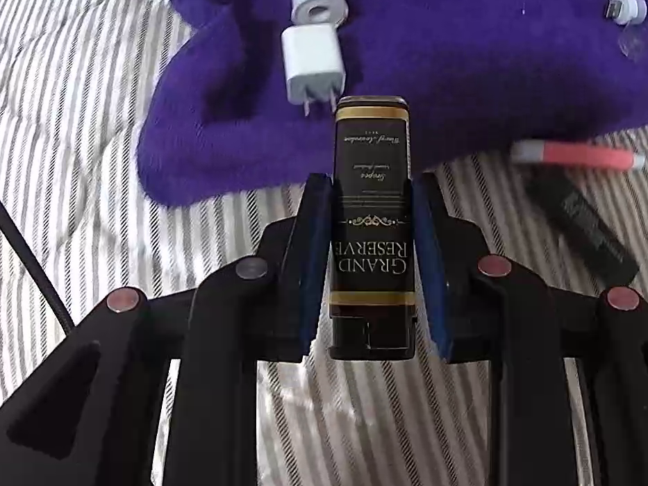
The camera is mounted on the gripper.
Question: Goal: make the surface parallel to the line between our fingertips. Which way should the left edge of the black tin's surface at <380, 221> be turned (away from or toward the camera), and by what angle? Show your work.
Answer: Normal (right, down, forward): [-0.14, -0.06, -0.99]
Line between the fingertips: [1.00, 0.02, -0.09]
Result: turn it toward the camera by 3 degrees

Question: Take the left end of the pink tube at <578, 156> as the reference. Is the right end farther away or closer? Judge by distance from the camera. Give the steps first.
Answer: Ends: right <645, 162>; left <511, 149>
Axis, left to right (right, down, forward): [0.99, 0.10, 0.12]
Result: farther away

